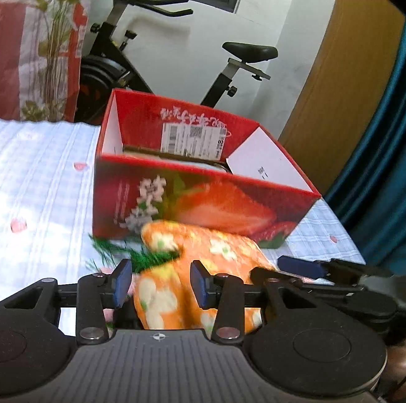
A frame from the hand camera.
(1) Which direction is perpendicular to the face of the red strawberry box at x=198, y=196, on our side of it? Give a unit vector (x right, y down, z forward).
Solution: (0.22, 0.68, -0.70)
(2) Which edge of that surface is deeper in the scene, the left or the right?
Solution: right
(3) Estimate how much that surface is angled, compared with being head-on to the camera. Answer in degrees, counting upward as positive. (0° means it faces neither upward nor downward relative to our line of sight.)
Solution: -43
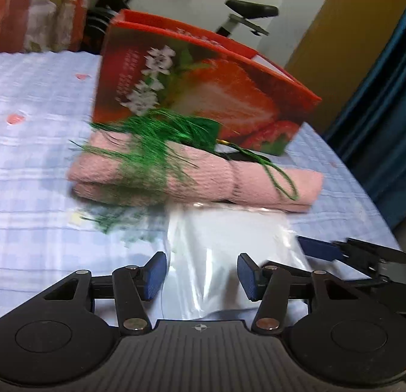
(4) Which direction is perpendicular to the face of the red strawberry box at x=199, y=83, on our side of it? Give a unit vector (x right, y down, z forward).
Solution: (0.24, 0.77, -0.59)
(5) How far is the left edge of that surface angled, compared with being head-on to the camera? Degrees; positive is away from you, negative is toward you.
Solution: -15
